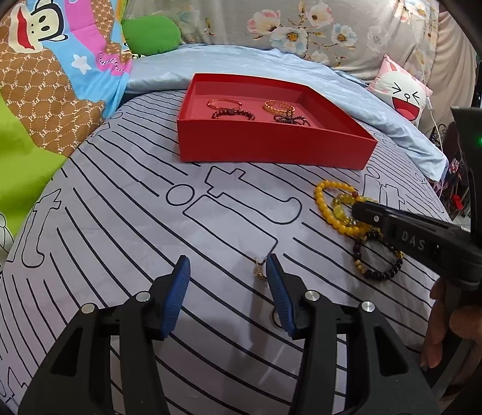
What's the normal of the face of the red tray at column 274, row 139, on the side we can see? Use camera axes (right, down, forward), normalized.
(0.12, 0.78, -0.62)
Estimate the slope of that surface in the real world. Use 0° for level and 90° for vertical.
89 degrees
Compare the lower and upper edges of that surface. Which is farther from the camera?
lower
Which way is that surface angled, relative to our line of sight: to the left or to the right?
right
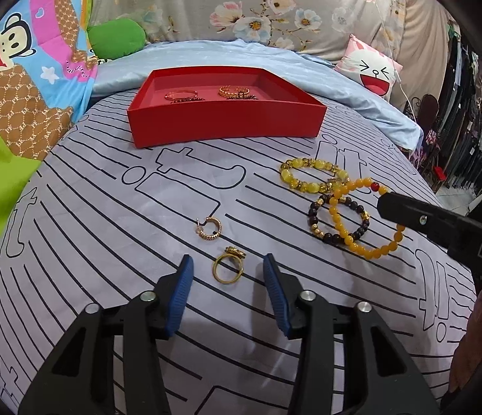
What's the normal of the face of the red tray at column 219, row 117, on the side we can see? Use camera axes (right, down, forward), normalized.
(0.26, 0.78, -0.57)
